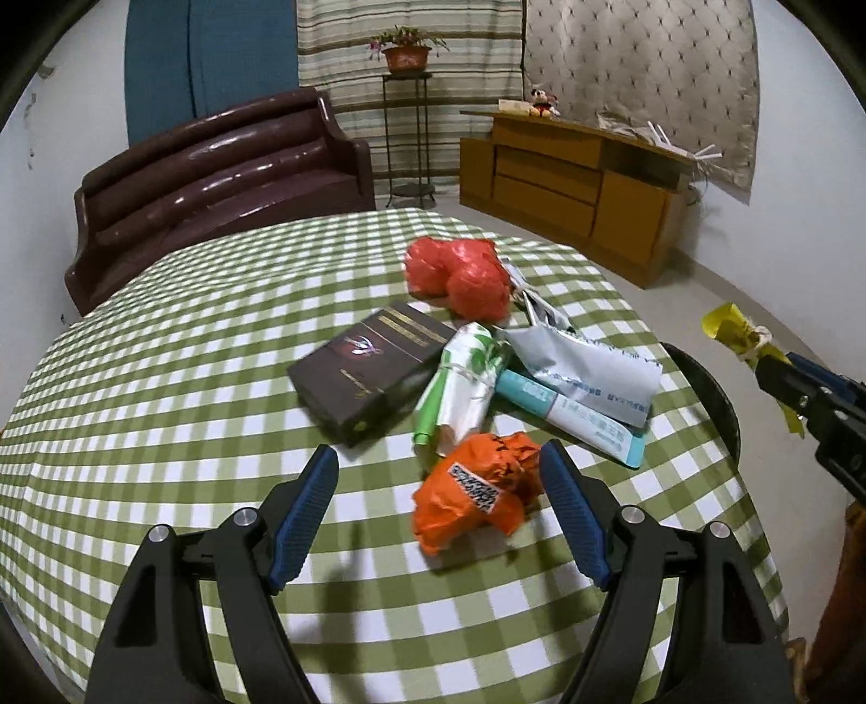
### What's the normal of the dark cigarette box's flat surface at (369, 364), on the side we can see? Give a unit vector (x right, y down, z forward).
[-0.03, -0.74, -0.68]

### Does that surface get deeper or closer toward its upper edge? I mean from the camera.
Deeper

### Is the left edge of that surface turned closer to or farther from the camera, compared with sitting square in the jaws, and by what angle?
2 degrees farther

